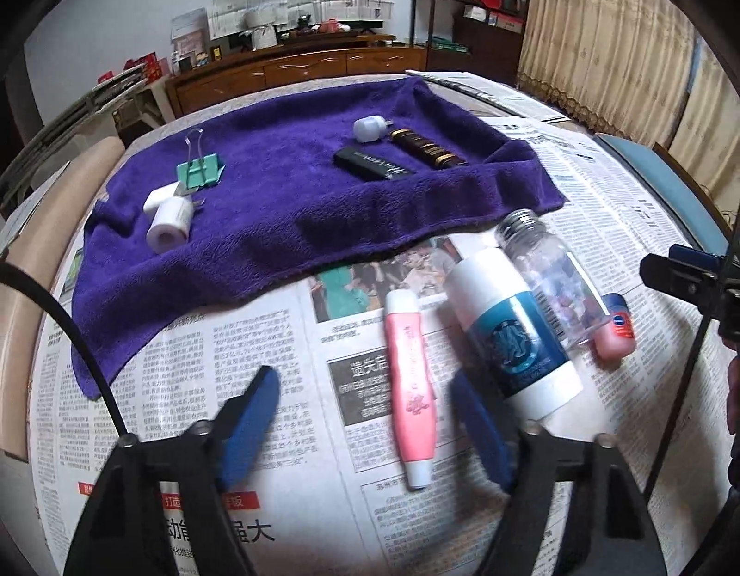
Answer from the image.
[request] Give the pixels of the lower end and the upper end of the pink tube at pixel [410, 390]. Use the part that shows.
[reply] [418, 490] and [399, 289]
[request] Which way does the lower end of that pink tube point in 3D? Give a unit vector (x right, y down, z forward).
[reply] [0.06, 0.85, -0.53]
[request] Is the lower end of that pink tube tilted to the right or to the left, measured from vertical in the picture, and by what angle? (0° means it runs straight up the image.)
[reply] 6 degrees to the right
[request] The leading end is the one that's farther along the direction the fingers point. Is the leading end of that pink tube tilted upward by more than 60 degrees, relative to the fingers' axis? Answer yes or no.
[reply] No
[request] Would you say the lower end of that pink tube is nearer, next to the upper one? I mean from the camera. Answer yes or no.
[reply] Yes
